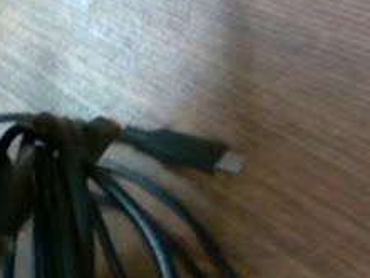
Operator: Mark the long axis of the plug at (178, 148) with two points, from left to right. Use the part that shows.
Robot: (119, 135) and (242, 163)
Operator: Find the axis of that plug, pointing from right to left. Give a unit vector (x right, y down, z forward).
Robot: x=-0.93, y=-0.23, z=0.27
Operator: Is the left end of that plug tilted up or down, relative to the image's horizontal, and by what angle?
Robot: 13° up
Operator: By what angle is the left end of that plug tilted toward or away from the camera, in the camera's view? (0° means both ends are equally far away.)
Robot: 16° away
